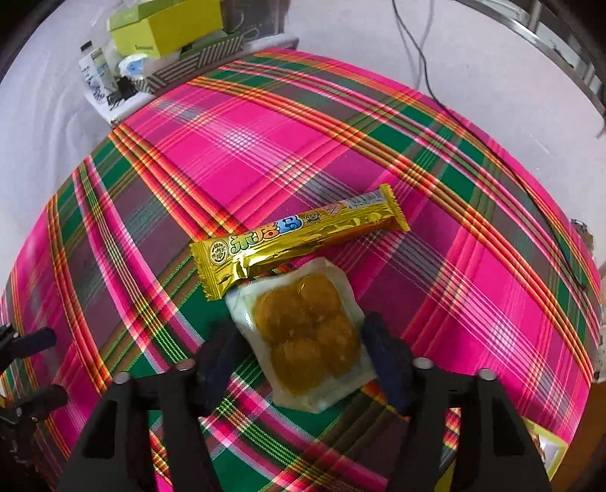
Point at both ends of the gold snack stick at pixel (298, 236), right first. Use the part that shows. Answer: (400, 201) and (197, 273)
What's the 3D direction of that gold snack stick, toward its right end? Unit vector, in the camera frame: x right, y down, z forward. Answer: (0.93, -0.34, 0.15)
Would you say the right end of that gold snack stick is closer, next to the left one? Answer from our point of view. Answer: No
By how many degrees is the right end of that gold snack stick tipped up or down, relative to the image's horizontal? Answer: Up by 19 degrees
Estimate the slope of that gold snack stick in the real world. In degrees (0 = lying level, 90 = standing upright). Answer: 2 degrees
